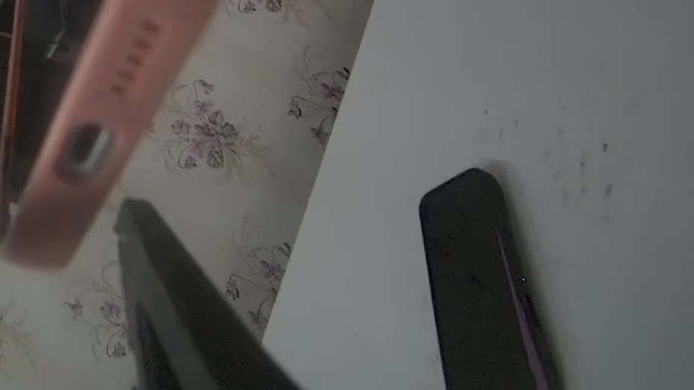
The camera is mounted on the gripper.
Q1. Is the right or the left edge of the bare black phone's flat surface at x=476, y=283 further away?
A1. The left edge.

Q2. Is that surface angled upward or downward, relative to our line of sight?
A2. Upward.

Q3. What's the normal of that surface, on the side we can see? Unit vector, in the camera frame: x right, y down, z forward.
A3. [-0.79, -0.36, -0.50]

